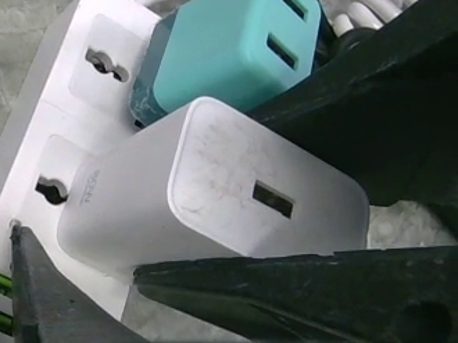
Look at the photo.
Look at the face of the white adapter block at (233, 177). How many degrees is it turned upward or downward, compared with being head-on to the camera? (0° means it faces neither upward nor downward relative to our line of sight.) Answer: upward by 17 deg
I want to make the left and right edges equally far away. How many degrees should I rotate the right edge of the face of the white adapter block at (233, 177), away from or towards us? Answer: turn it towards us by 41 deg
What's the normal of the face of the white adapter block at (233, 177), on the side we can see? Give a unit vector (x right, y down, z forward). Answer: x=0.63, y=-0.24, z=-0.74
